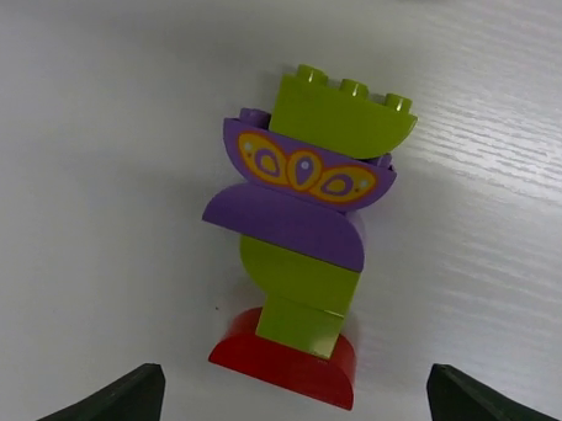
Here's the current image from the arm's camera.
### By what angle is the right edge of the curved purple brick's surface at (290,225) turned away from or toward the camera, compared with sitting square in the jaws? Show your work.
Normal (right, down, forward): [-0.19, 0.15, -0.97]
Line between the fingertips: [1.00, -0.01, -0.04]
Result: toward by 9°

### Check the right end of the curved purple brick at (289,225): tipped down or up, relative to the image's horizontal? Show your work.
Ends: right (368,254); left (209,195)
Result: down

